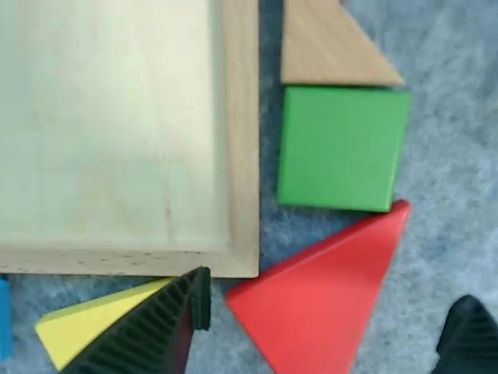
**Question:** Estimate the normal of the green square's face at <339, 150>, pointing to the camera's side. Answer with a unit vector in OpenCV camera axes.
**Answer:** x=-0.06, y=0.22, z=-0.97

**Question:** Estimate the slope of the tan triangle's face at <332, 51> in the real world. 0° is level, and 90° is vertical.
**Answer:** 1°

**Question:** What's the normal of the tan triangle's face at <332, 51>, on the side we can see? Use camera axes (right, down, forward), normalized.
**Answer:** x=-0.04, y=0.25, z=-0.97

